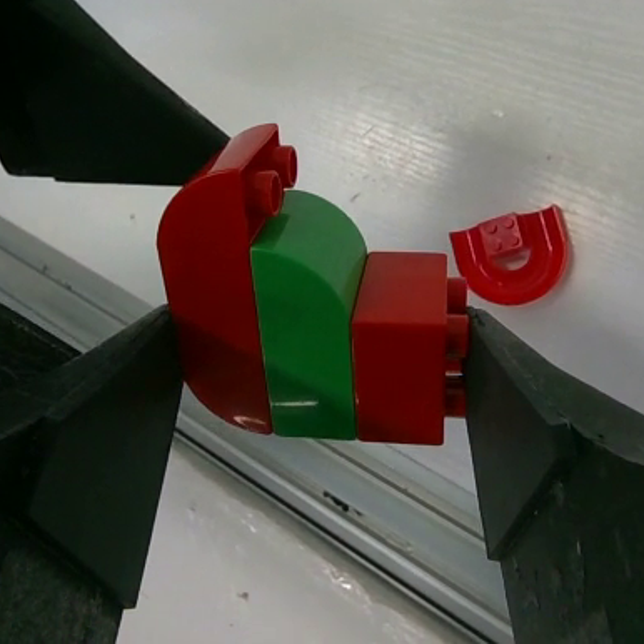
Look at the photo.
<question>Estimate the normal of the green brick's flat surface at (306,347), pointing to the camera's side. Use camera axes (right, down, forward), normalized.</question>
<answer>(-0.16, 0.53, -0.83)</answer>
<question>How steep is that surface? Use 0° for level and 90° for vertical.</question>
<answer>36 deg.</answer>
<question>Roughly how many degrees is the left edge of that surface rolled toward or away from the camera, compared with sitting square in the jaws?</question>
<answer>7 deg away from the camera.</answer>
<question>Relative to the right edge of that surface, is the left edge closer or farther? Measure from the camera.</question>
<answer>Farther.</answer>
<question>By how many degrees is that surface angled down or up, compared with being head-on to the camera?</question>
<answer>35 deg down.</answer>
